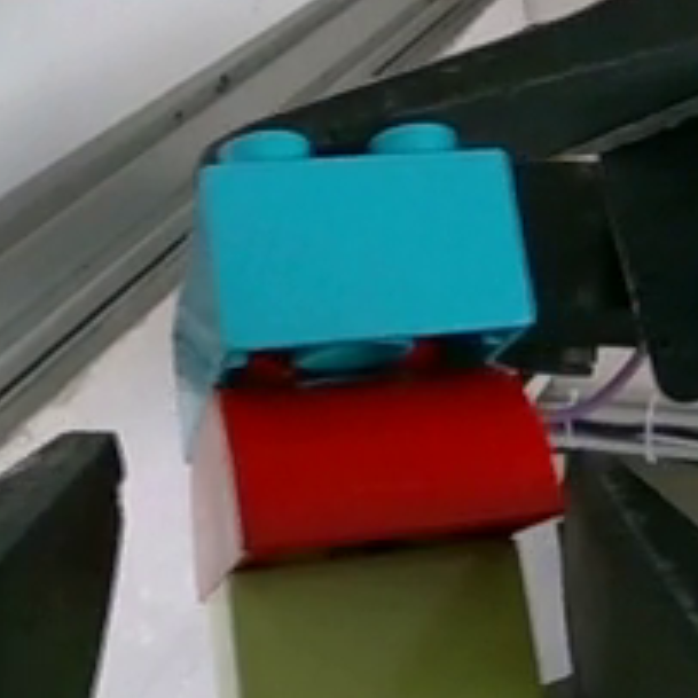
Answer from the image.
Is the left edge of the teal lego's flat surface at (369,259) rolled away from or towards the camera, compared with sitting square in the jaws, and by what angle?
6° towards.
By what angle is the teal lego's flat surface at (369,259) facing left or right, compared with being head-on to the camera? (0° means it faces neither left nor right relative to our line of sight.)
5° right.
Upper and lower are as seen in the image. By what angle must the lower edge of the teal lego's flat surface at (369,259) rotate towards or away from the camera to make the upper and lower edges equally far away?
Turn it 16° away from the camera.
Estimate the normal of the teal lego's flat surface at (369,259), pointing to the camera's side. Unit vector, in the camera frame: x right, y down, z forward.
x=0.07, y=-0.21, z=-0.98
